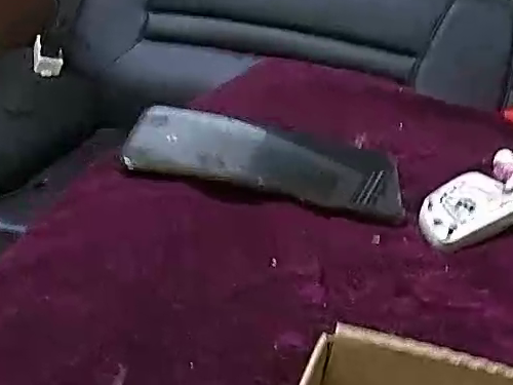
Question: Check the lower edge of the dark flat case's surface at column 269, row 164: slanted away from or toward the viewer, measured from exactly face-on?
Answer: Toward the viewer.

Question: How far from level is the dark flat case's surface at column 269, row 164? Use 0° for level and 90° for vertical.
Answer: 7 degrees.

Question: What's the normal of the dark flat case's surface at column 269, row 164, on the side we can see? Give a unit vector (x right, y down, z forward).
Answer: (0.22, -0.83, -0.52)

